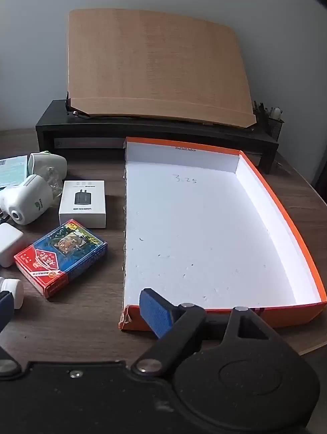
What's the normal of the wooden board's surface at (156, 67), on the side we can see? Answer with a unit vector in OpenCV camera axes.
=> x=0.25, y=0.11, z=-0.96
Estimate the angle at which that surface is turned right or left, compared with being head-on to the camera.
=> Right by 14 degrees
